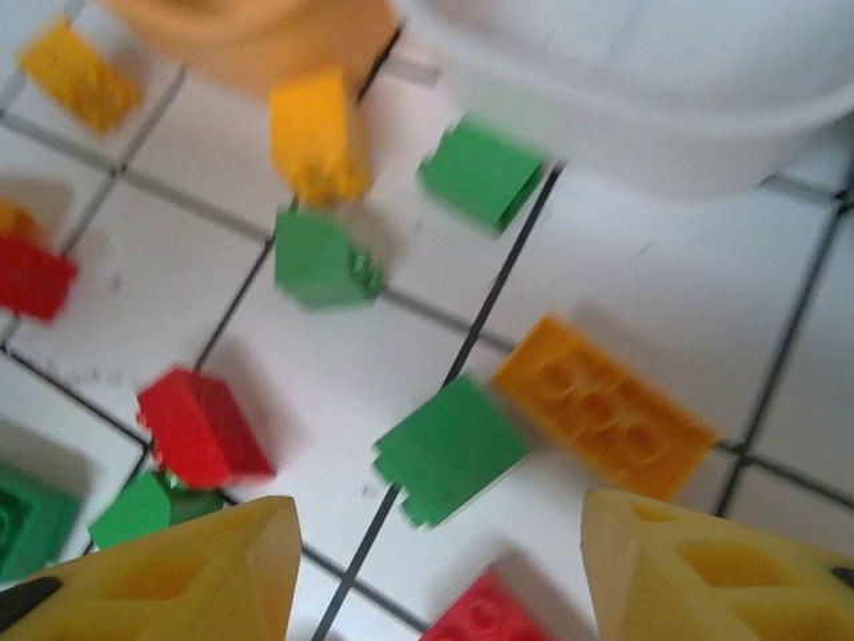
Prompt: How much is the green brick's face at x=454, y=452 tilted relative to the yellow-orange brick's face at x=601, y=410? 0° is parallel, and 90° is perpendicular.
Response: 2 deg

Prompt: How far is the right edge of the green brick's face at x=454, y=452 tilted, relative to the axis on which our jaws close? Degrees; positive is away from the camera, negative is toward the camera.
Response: -10

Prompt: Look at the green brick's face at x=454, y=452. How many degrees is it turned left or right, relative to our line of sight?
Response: 9 deg left

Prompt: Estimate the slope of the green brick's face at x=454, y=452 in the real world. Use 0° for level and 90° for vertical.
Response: 2 deg

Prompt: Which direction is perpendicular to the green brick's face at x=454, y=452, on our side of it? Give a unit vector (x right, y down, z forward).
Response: (-0.20, -0.31, -0.93)

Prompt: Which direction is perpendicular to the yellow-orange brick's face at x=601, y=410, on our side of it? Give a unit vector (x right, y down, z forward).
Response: (-0.22, -0.28, -0.93)

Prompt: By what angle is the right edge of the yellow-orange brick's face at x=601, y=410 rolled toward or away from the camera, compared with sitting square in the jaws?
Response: 11 deg toward the camera

